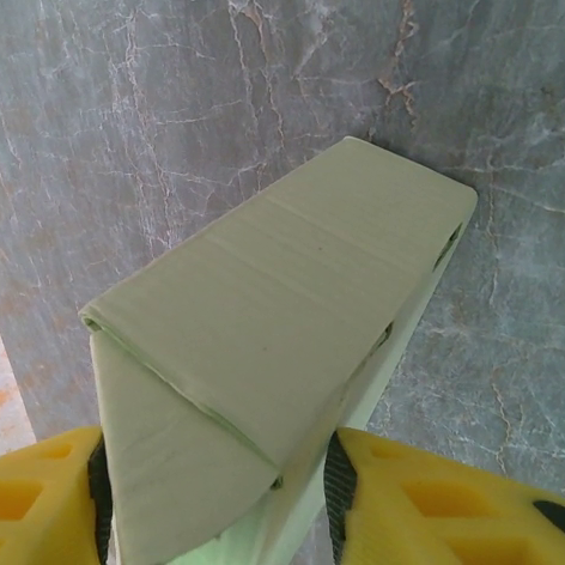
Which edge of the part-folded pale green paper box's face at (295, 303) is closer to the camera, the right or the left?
The left edge.
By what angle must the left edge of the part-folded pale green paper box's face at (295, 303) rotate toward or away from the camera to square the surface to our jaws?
Turn it away from the camera by 2 degrees.
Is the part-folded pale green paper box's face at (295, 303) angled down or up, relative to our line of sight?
Up.
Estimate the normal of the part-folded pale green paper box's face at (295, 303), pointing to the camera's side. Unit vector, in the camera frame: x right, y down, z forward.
[0.13, -0.67, -0.73]
